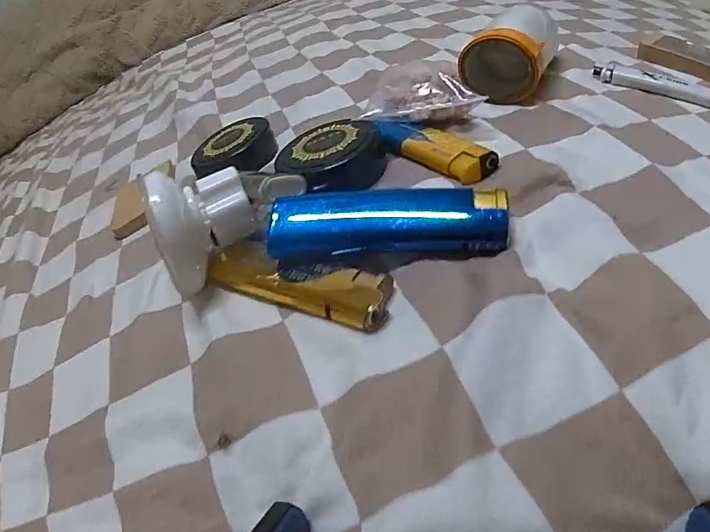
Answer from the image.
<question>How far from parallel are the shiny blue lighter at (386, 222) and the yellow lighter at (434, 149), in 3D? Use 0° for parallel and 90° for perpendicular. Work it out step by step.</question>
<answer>Ends: right (508, 222); left (264, 230)
Axis, left to right (right, down, forward): [0.98, -0.02, -0.18]
Other ends: right (494, 174); left (373, 126)
Other axis, left to right: [0.59, 0.43, -0.68]
Result: 46 degrees</answer>
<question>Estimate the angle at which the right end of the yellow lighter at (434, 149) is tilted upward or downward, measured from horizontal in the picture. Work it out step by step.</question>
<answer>Ends: right (494, 174); left (373, 126)
Result: down by 22 degrees</answer>
